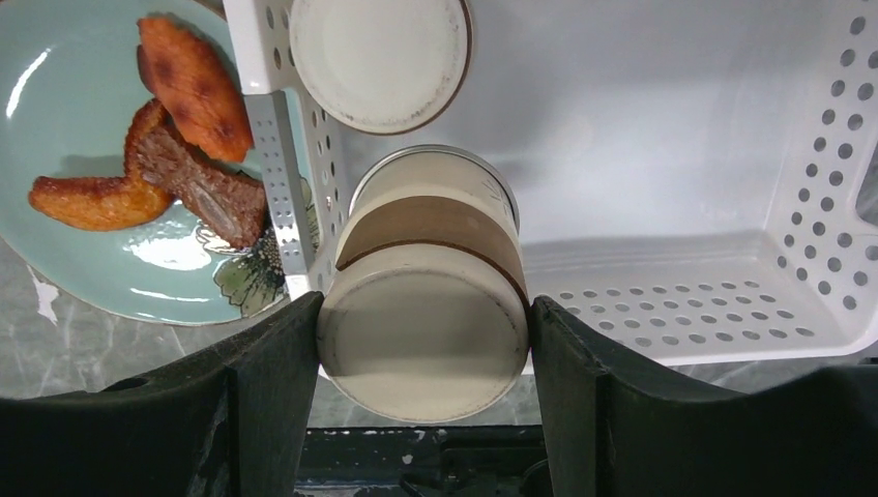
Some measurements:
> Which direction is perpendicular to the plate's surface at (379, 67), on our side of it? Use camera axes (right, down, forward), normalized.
x=-0.04, y=0.43, z=-0.90
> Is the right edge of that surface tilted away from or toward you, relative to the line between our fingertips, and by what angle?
1° toward
